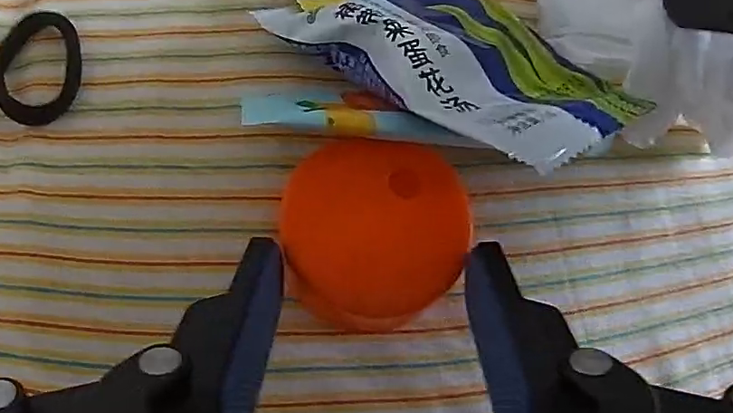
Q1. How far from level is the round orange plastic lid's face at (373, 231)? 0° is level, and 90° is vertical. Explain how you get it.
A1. Normal (right, down, forward): x=0.11, y=-0.28, z=-0.96
Up: x=0.13, y=-0.34, z=-0.93
Result: 4 degrees

